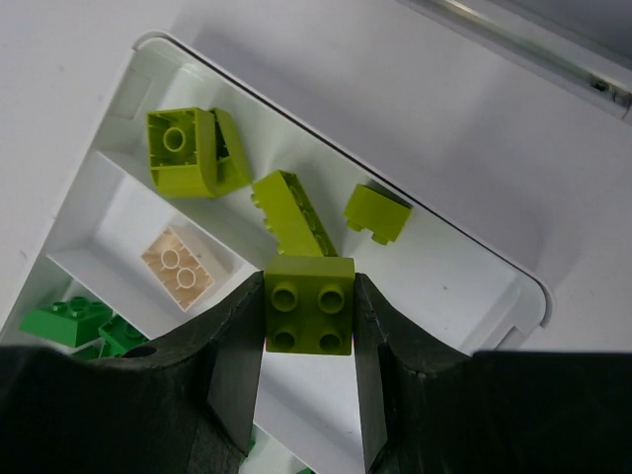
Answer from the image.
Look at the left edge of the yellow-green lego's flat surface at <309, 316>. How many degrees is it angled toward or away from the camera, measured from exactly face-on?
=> 4° away from the camera.
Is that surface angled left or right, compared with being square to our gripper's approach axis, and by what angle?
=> 1° left.
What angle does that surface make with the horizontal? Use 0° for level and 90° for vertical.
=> 16°.
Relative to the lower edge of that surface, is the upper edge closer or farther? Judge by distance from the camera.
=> Closer.
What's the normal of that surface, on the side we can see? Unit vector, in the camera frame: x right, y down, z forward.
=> [-0.05, 0.27, -0.96]
